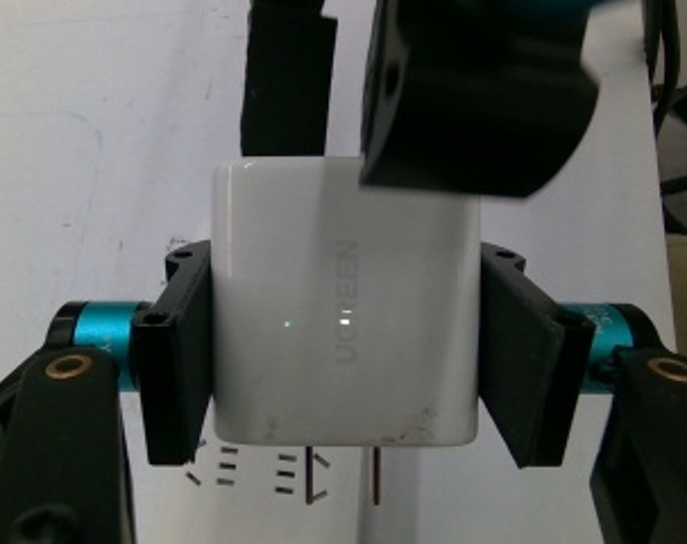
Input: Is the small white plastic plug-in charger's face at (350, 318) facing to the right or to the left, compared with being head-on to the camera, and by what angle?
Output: To the right by 3 deg
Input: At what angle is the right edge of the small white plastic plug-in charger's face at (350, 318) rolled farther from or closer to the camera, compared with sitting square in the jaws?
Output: Closer to the camera by 4 deg
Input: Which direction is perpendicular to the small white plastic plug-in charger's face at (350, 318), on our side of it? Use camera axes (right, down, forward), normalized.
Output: (0.03, 0.03, -1.00)
